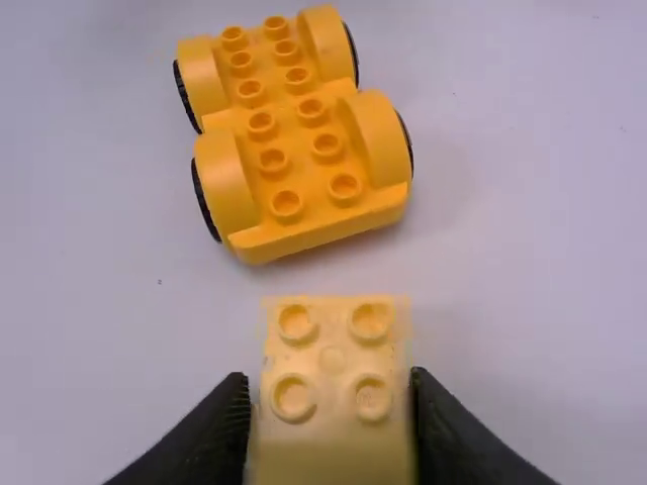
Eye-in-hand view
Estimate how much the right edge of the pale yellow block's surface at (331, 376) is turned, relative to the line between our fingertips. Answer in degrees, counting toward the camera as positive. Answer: 2
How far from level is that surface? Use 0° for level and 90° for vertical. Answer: 5°
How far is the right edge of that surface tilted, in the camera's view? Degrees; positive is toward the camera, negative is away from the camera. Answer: 2
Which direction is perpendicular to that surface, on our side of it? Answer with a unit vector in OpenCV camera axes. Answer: (-0.06, -0.42, -0.90)
